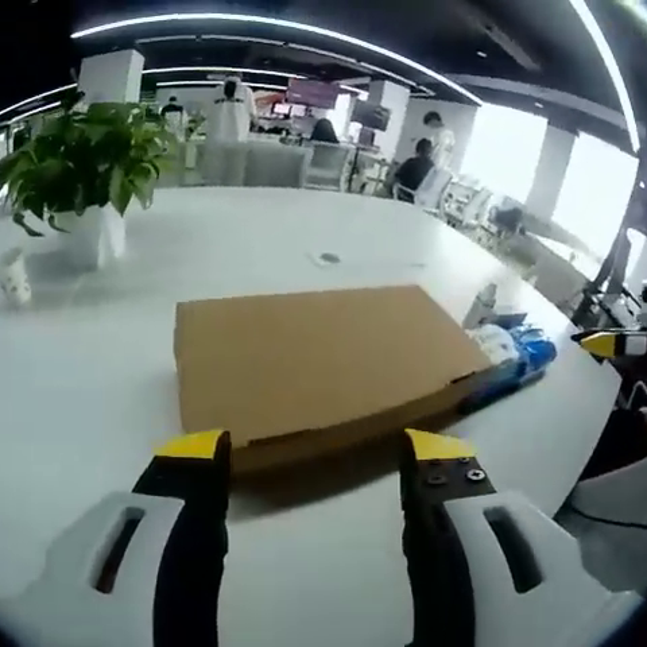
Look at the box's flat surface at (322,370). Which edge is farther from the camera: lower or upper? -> the upper edge
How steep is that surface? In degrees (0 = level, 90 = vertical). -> 3°
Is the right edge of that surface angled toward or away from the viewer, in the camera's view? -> away from the viewer
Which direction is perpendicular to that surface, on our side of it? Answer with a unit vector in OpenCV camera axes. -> [0.16, -0.73, -0.66]
